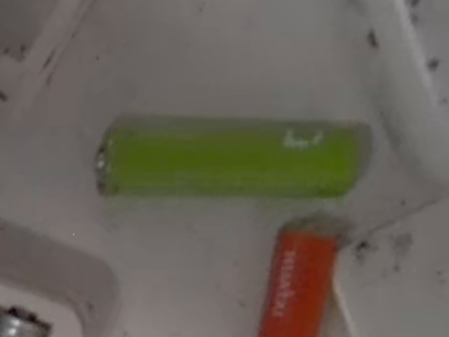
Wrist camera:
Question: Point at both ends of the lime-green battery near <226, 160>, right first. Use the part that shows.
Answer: <365, 164> and <96, 156>

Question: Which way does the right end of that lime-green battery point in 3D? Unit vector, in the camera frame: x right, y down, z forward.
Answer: [0.97, 0.09, 0.22]

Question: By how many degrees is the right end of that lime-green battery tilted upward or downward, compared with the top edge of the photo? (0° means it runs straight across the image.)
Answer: 2° downward.

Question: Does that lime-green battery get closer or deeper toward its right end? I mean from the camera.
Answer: Deeper.

